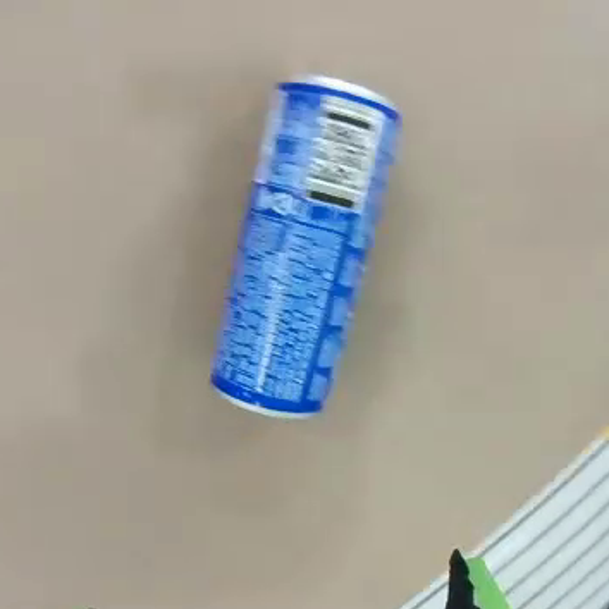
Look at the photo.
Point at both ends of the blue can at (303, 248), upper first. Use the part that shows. (340, 81) and (266, 414)
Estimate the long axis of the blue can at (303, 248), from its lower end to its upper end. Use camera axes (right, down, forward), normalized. x=0.22, y=-0.97, z=-0.12
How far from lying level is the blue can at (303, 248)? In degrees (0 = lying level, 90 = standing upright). 1 degree
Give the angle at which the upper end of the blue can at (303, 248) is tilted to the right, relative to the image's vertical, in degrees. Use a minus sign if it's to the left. 12
